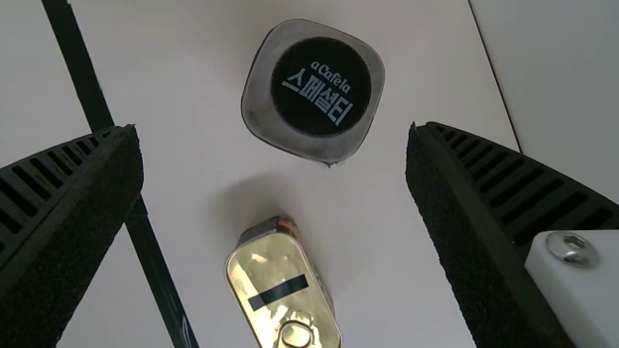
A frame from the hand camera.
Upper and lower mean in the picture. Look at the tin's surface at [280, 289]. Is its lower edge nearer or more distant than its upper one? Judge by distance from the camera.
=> more distant
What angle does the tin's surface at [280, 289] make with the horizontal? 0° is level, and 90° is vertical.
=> 2°
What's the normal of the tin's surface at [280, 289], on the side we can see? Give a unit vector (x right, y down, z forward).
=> (0.04, 0.21, -0.98)
